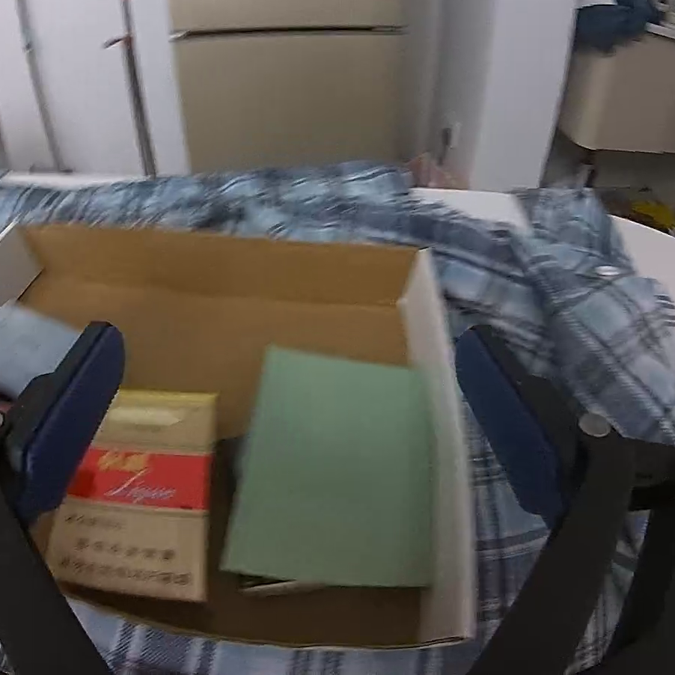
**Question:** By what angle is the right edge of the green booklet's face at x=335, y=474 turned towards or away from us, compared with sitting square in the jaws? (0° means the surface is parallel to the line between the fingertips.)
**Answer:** away by 11 deg

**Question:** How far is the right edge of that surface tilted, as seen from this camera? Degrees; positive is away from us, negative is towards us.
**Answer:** 17

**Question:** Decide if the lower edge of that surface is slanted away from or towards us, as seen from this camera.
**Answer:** towards

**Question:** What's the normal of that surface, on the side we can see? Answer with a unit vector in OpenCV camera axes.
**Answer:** [0.27, -0.59, -0.76]

